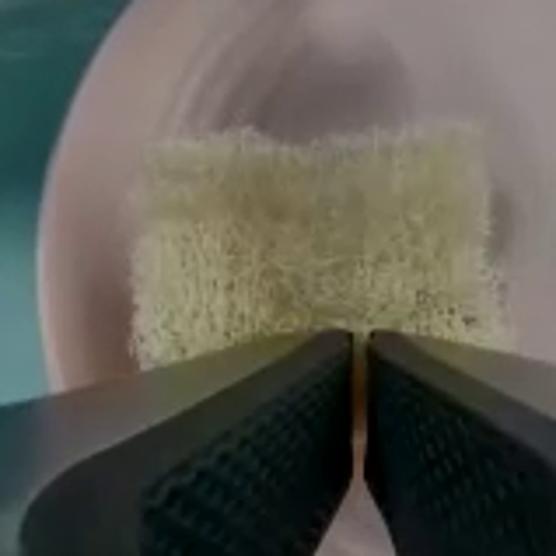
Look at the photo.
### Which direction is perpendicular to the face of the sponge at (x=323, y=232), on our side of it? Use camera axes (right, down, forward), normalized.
(-0.16, -0.01, -0.99)

